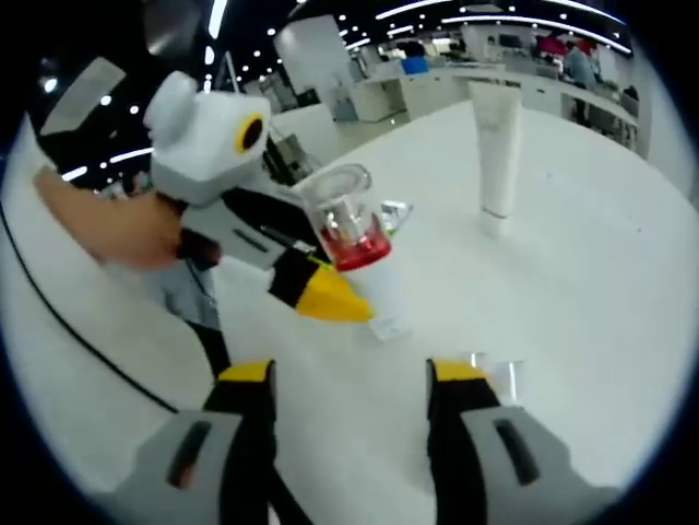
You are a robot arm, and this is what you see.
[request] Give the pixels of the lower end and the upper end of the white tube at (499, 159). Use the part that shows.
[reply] (493, 235) and (494, 83)
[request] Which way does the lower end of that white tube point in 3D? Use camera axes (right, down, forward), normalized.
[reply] x=0.30, y=0.68, z=0.67
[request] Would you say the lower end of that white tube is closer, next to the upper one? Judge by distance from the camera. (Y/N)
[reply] N
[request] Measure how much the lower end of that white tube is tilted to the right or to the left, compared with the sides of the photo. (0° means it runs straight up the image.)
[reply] 0°
